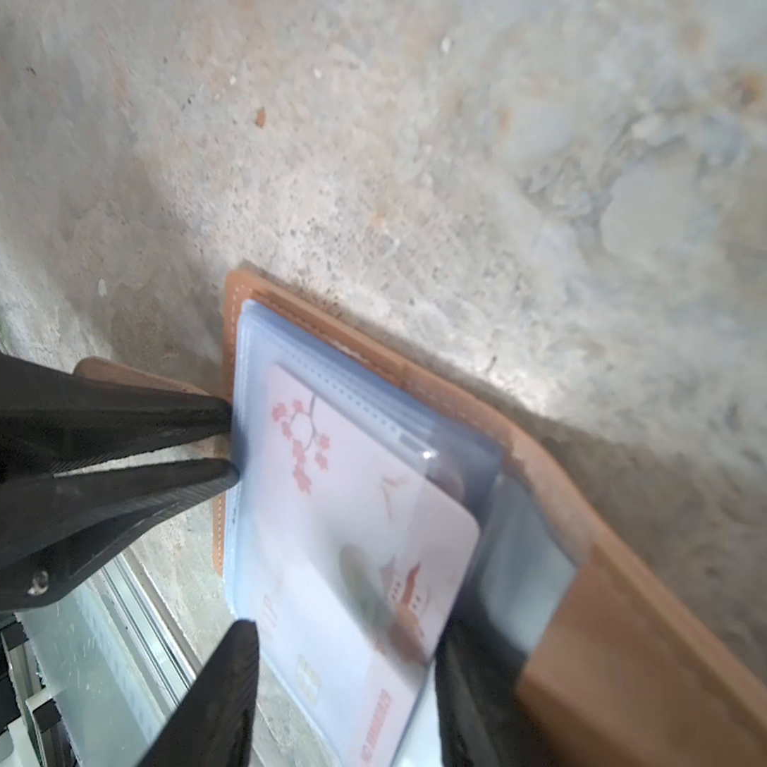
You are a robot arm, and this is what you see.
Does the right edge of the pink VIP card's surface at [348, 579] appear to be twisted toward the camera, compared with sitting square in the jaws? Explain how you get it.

Normal (right, down, forward): [-0.65, 0.21, -0.73]
Line between the fingertips: [1.00, 0.01, 0.08]
Result: yes

